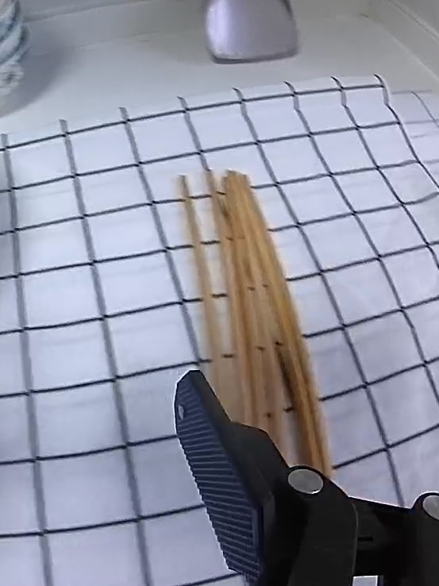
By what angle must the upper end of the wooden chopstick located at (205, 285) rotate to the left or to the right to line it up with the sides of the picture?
Turn it 10 deg right
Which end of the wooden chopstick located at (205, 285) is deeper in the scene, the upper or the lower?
Upper
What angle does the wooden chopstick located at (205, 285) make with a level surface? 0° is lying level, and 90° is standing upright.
1 deg
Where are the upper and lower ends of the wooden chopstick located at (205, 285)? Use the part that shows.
(183, 175) and (221, 395)
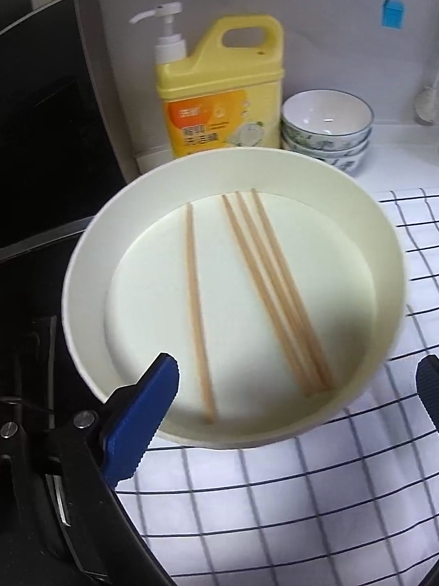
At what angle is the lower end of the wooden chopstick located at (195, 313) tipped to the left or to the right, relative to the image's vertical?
6 deg right
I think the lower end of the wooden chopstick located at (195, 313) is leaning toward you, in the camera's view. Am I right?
Yes
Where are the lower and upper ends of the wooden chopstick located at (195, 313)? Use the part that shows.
(212, 422) and (189, 202)
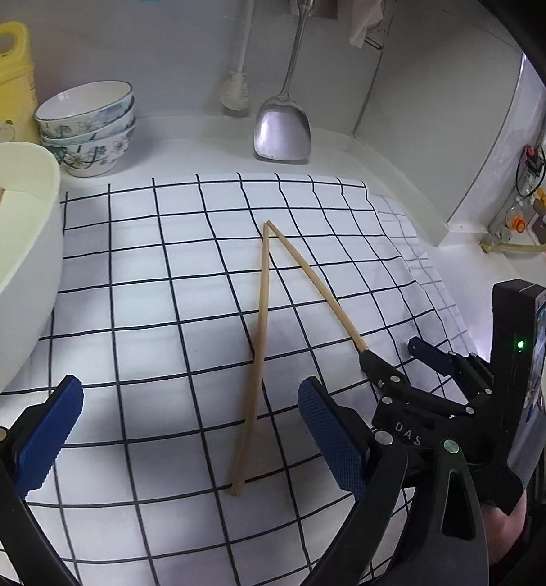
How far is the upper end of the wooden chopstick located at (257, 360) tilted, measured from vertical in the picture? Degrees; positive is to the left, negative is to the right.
-7
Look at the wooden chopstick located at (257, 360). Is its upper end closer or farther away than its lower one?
Farther away
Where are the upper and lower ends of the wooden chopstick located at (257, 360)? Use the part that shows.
(267, 222) and (235, 495)
